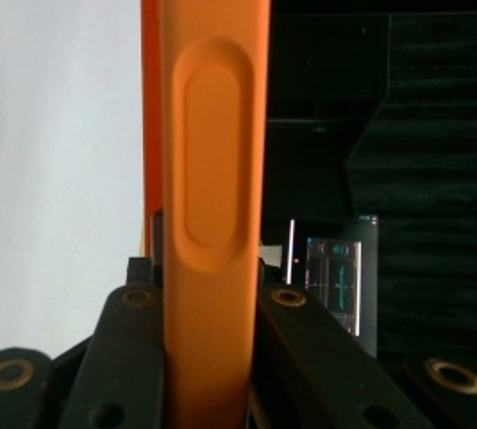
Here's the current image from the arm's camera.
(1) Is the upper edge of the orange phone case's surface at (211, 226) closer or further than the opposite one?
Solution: Closer
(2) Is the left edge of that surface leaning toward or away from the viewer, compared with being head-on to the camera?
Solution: Toward the viewer
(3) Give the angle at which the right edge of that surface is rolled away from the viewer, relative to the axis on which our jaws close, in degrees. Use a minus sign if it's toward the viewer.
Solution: 0
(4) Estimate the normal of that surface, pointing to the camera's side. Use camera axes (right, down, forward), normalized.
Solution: x=0.21, y=0.26, z=-0.94
